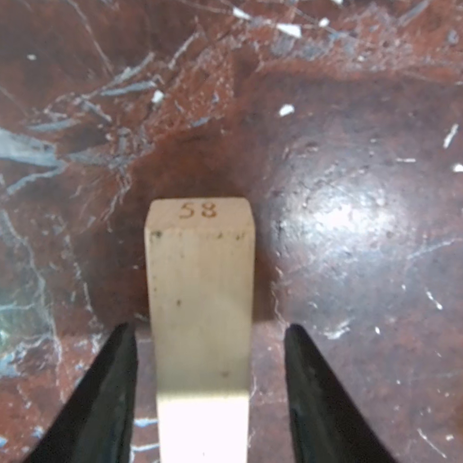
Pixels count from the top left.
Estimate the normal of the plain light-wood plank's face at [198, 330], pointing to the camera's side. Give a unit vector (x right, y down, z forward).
[0.07, 0.50, -0.86]
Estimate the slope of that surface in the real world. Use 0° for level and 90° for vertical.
2 degrees
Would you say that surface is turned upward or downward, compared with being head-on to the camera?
Down
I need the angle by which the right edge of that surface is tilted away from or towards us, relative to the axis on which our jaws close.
1 degree away
